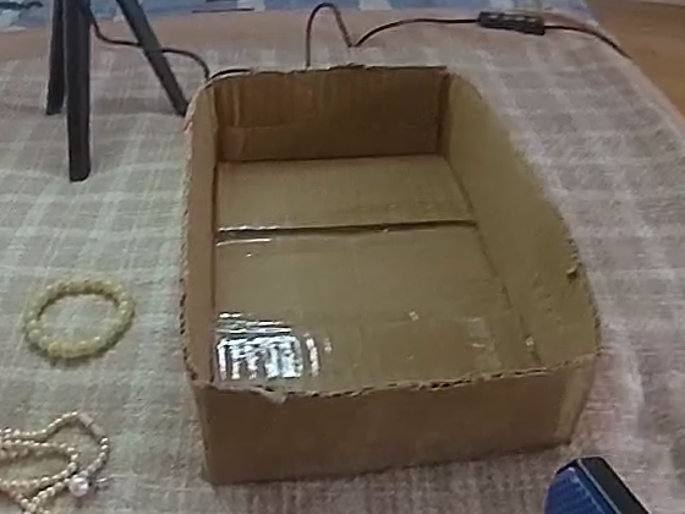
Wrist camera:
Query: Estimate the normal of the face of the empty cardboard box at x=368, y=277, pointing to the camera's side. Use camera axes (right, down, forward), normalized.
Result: (0.03, -0.78, -0.63)
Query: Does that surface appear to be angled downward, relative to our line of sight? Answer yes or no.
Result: no
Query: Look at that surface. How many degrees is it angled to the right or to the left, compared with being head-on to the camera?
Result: to the right by 5°
